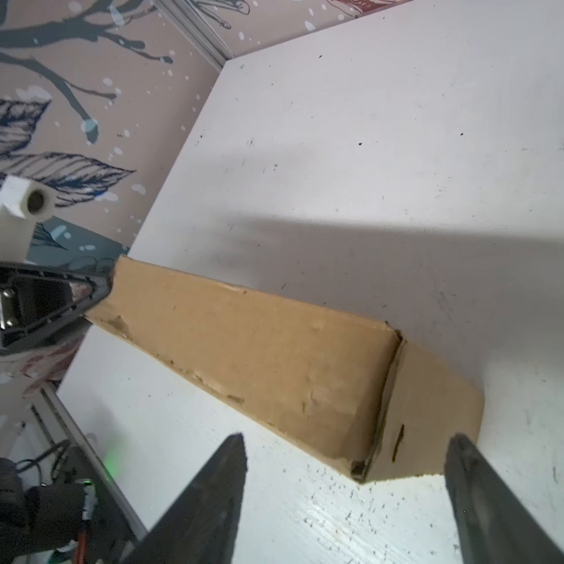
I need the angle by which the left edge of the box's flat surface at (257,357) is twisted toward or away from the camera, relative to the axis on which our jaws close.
28 deg away
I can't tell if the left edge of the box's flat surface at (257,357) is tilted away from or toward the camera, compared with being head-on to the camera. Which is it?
Away
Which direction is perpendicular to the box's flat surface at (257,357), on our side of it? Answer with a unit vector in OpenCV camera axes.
x=-0.60, y=-0.49, z=-0.64
